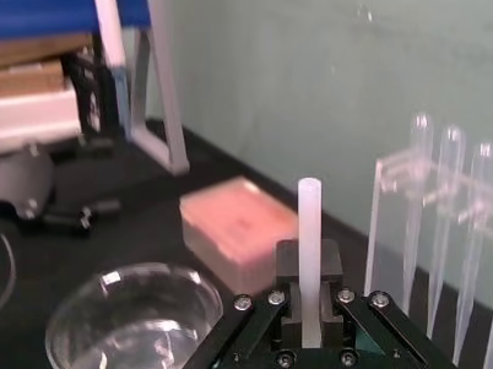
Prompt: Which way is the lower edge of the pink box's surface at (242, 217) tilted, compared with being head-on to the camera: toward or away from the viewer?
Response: toward the viewer

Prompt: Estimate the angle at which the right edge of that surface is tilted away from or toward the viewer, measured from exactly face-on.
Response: 5° toward the viewer

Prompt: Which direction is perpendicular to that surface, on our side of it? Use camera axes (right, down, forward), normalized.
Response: x=-0.05, y=-0.85, z=-0.52

